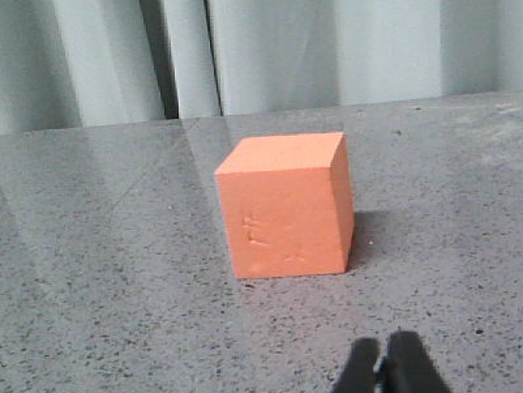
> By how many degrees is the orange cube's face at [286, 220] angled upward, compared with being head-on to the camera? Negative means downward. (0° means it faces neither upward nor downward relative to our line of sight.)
-26
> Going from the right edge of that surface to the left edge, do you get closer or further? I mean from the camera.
Further.
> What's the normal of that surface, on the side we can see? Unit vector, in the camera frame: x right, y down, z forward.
x=-0.20, y=0.39, z=-0.90
